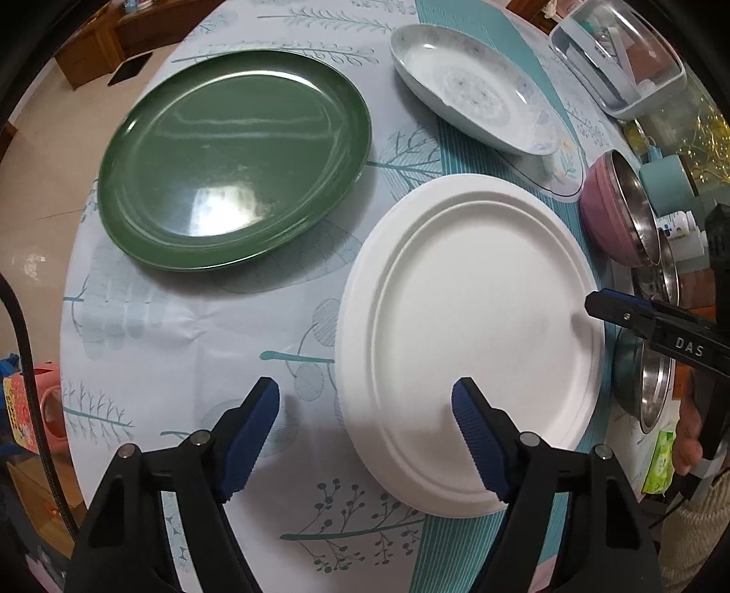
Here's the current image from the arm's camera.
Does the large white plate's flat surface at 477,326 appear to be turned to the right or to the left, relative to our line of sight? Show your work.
Normal (right, down, forward): [0.19, -0.12, -0.97]
Result: Right
